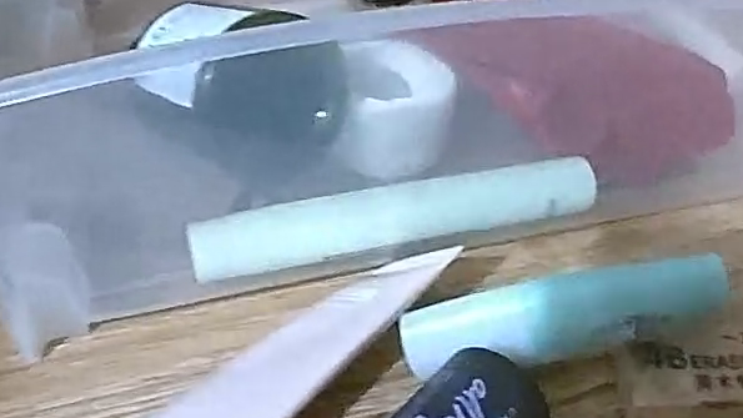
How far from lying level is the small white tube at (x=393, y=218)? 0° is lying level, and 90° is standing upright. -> 0 degrees
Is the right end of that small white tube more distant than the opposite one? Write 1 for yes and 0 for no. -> 1
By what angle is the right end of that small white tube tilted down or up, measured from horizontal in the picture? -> 11 degrees up
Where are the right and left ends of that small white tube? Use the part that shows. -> (x=595, y=180) and (x=190, y=259)
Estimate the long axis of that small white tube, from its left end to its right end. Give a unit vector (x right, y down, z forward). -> x=0.96, y=-0.18, z=0.20
